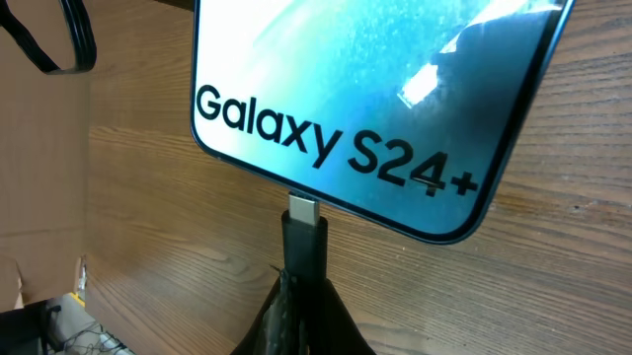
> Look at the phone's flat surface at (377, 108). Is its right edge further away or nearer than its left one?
Nearer
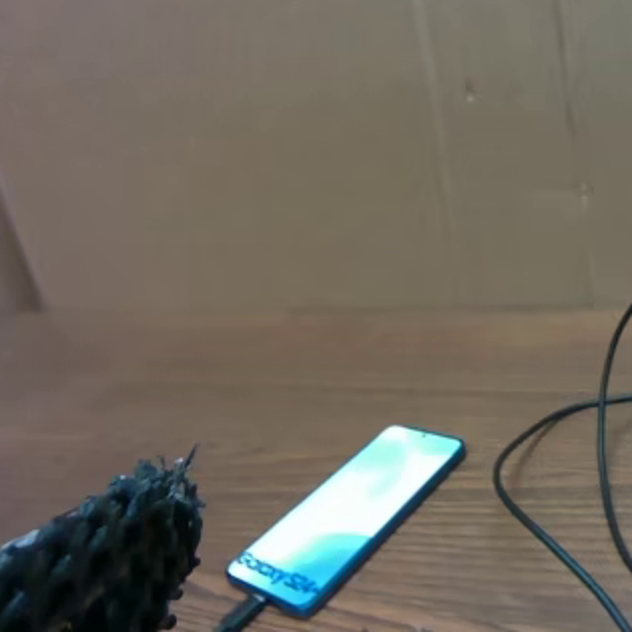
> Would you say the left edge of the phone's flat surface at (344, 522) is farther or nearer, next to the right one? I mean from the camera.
Farther
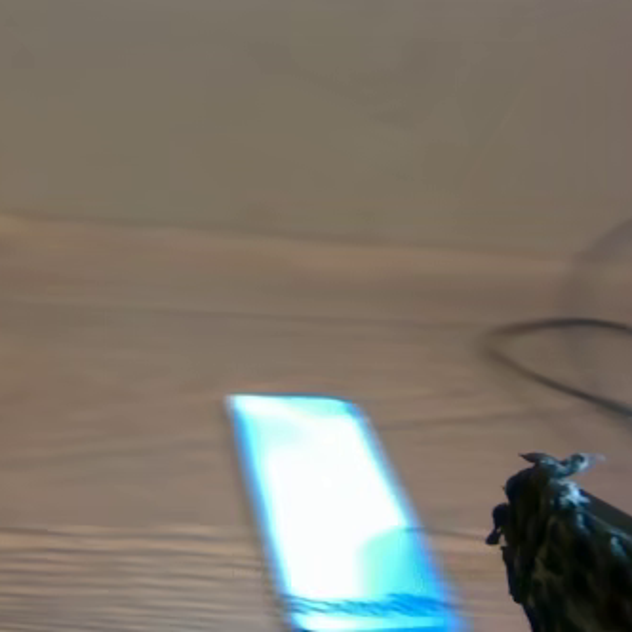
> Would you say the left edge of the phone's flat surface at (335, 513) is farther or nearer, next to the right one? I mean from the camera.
Nearer
